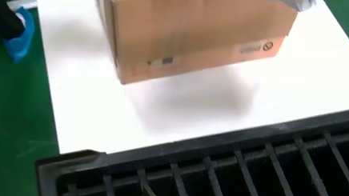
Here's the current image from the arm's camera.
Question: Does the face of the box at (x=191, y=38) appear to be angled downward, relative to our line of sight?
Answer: Yes

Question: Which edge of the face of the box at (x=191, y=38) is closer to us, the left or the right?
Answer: Left

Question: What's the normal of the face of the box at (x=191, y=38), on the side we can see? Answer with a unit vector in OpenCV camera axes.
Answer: (0.29, 0.77, -0.57)

